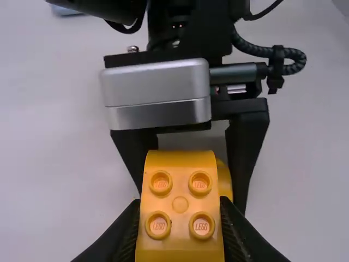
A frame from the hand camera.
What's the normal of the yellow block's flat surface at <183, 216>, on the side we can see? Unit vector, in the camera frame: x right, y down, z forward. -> (-0.07, -0.56, -0.82)
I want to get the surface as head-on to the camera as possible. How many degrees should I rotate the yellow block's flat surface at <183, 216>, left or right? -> Turn it 2 degrees right.
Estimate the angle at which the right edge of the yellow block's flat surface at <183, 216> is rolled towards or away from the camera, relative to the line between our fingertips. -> 2 degrees towards.
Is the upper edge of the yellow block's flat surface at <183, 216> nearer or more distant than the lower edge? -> More distant.
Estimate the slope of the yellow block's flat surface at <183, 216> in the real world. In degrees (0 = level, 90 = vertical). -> 2 degrees.
